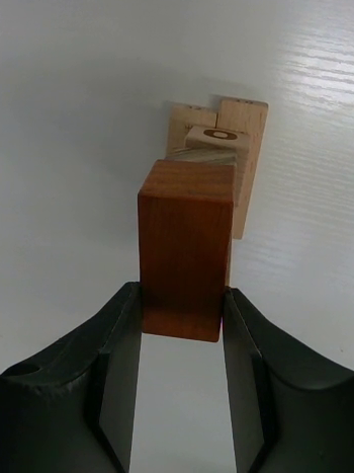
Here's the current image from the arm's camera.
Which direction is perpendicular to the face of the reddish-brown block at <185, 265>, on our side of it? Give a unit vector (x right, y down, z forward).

x=-0.14, y=0.49, z=-0.86

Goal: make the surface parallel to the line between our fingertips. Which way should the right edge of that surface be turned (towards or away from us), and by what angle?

Turn it away from us by 8°.

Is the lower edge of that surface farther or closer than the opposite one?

Farther.

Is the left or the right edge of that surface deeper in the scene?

Left.

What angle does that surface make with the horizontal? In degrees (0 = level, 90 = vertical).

5°.

